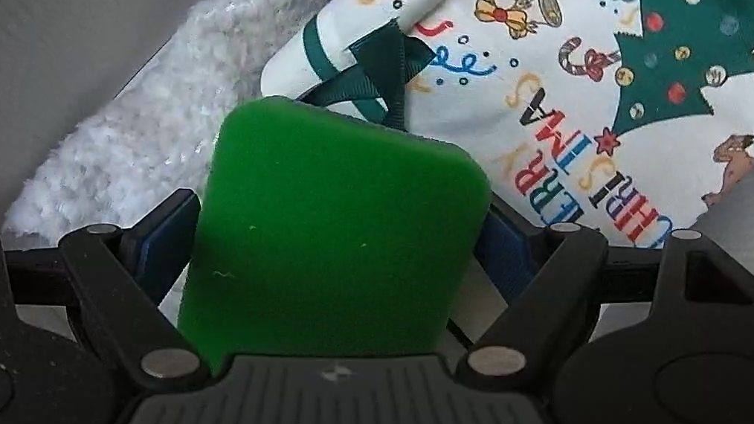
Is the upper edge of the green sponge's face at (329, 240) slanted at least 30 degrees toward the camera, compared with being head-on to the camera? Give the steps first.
Normal (right, down, forward): x=0.01, y=0.26, z=-0.97
Result: No

